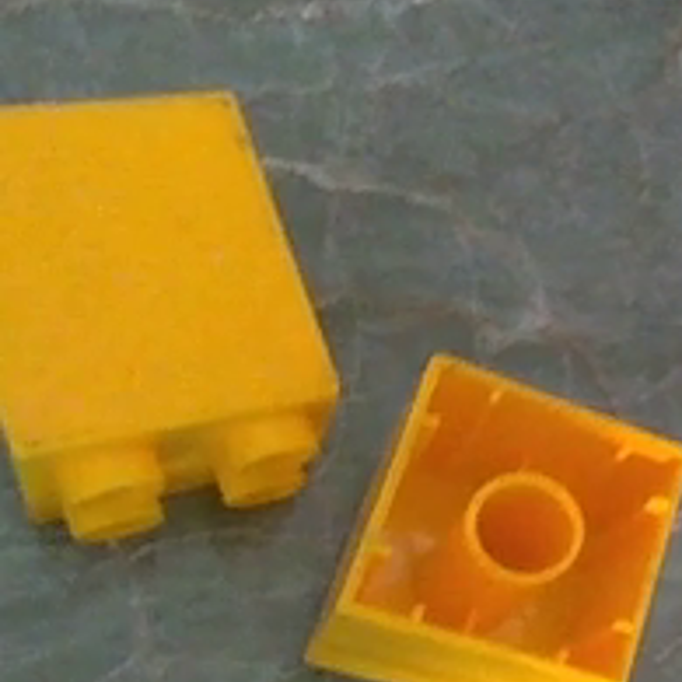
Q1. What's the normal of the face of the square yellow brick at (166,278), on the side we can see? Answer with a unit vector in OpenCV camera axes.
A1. [0.11, -0.33, -0.94]

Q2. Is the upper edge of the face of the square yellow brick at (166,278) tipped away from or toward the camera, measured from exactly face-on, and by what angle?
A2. 21 degrees away from the camera

